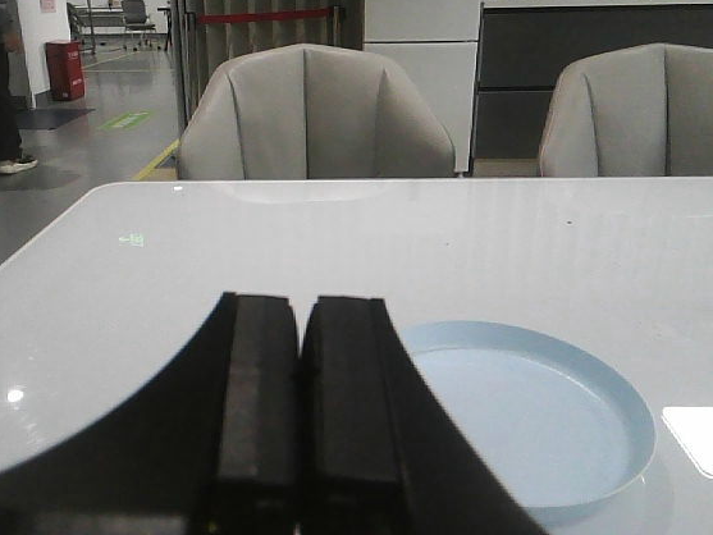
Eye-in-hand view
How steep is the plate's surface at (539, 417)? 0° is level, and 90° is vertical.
1 deg.
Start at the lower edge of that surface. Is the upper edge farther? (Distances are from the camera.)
Yep.
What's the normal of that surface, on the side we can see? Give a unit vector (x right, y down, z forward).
x=0.01, y=-0.91, z=-0.41
